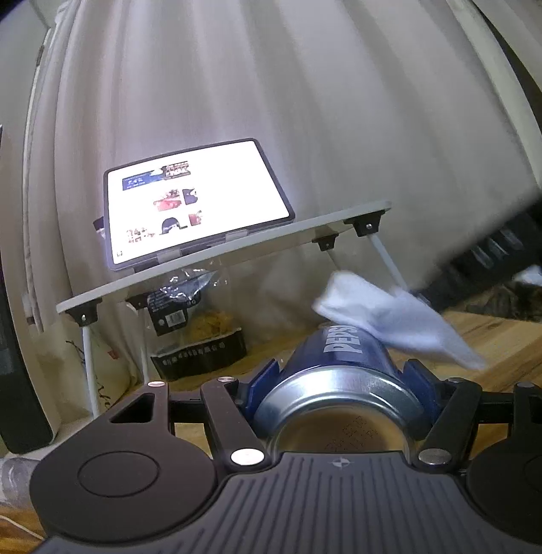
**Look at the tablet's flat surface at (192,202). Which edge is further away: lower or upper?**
the upper edge

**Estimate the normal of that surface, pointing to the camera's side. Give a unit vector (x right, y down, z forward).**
(0.13, -0.46, -0.88)

